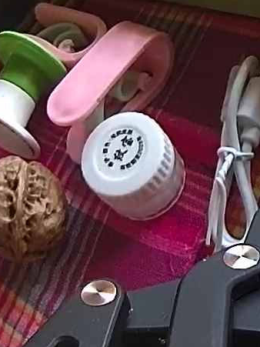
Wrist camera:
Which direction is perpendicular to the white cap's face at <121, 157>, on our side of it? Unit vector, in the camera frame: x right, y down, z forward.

x=-0.41, y=-0.41, z=-0.81

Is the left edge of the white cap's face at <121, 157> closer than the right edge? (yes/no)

No.

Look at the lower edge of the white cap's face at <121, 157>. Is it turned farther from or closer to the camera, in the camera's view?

Closer.

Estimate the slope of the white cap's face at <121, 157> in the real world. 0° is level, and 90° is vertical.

0°.

